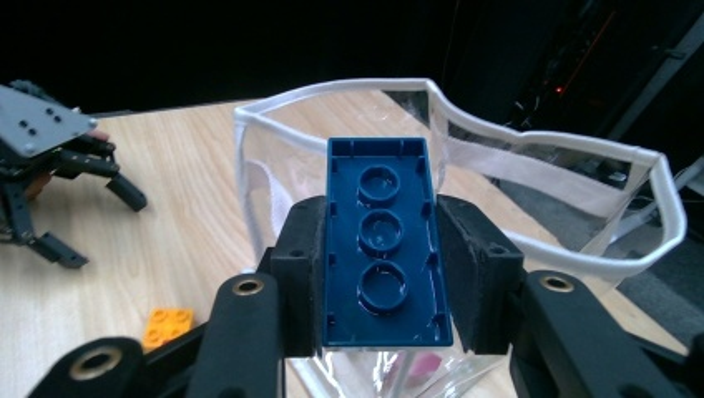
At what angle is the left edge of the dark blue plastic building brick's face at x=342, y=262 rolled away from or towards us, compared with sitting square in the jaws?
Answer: 1° towards
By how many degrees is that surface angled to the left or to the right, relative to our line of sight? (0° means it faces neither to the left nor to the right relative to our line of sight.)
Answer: 0°
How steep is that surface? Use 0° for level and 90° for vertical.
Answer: 20°
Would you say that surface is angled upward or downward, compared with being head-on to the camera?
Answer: up
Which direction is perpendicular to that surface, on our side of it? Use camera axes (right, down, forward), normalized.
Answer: [0.02, -0.48, -0.88]
